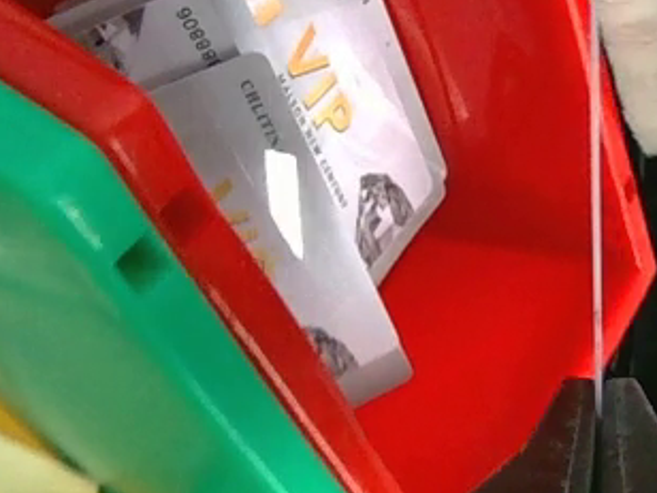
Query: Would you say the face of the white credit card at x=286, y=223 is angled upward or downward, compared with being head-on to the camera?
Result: downward
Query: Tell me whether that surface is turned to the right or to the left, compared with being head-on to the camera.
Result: to the right
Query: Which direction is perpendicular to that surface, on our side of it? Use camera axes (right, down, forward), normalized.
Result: (0.35, 0.45, -0.82)
